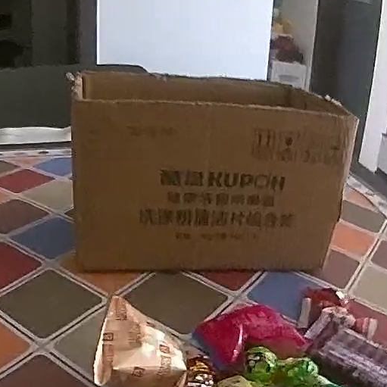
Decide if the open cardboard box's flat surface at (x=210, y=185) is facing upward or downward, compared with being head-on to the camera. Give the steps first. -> Normal (right, down, forward): (0.17, 0.41, -0.90)
Result: down
